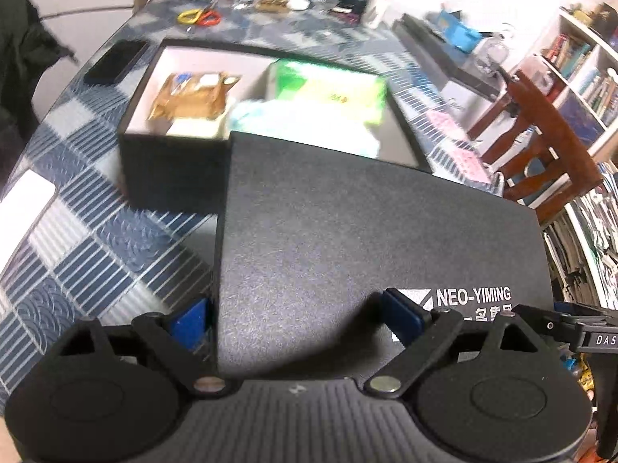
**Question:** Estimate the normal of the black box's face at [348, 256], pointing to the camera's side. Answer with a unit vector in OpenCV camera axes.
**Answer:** (0.36, -0.35, -0.87)

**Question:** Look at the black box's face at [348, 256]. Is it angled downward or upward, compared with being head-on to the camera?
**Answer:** Up.

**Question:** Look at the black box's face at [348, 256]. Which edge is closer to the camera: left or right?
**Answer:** Left.

